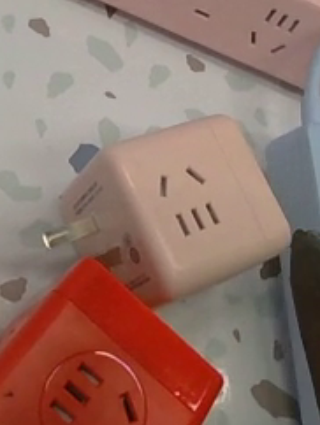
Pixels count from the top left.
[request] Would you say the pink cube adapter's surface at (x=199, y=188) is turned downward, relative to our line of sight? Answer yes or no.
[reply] No.
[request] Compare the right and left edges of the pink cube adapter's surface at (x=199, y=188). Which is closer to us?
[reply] Left.
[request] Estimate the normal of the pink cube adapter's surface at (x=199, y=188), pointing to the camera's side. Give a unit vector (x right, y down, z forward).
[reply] [0.41, -0.32, -0.85]
